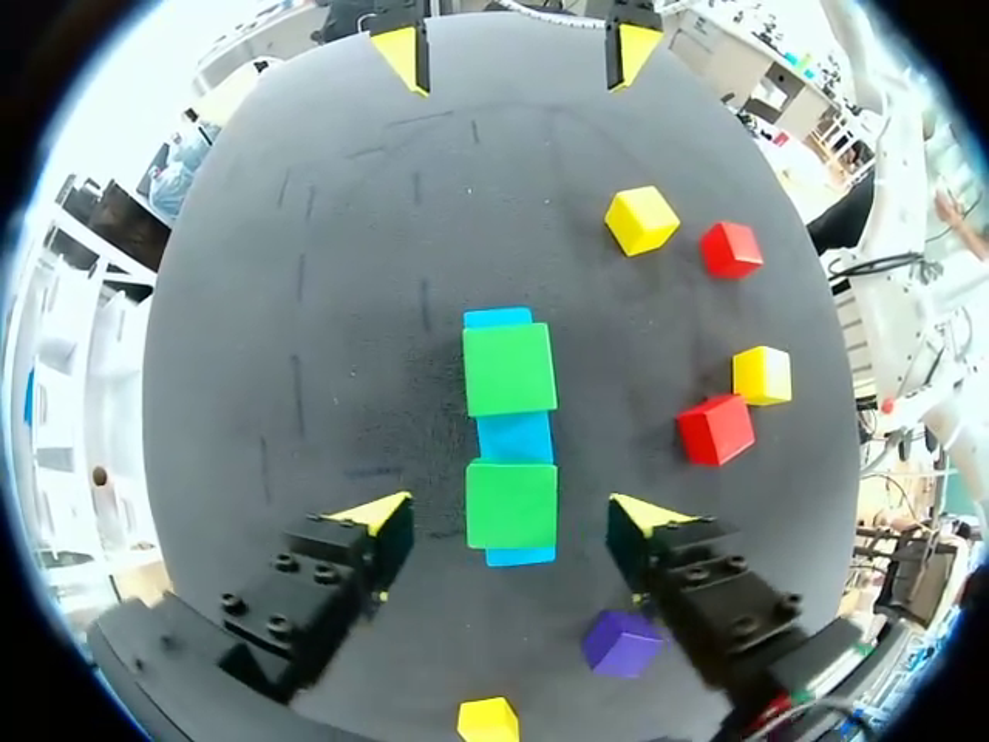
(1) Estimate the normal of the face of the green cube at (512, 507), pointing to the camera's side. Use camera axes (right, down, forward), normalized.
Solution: x=-0.01, y=-0.19, z=-0.98
